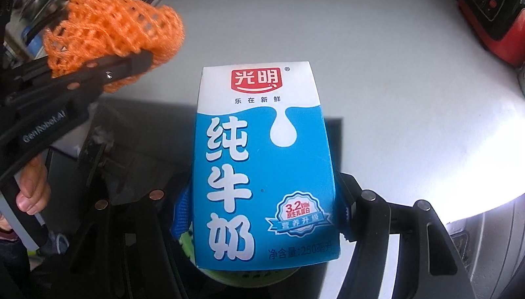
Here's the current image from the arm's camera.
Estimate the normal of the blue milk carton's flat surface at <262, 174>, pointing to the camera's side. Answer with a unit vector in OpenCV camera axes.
(-0.01, -0.27, -0.96)
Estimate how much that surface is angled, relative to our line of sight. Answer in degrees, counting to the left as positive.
1
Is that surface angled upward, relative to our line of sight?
yes
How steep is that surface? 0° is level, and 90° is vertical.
8°
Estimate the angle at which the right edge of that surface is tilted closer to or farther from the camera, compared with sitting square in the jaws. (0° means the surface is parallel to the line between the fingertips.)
1° closer to the camera
